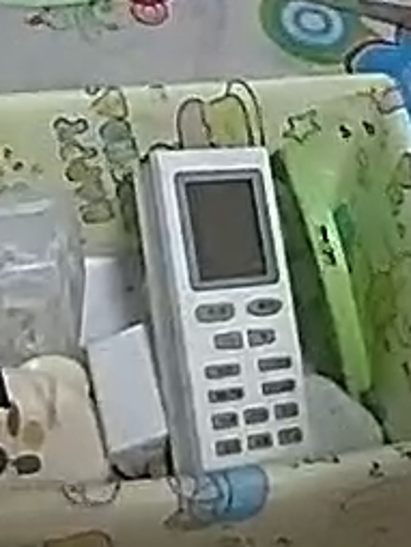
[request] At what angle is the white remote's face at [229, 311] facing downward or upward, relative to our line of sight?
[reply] 13 degrees up
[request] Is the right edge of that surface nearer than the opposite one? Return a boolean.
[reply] false
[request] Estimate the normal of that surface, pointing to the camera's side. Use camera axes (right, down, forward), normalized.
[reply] x=0.43, y=-0.22, z=-0.88
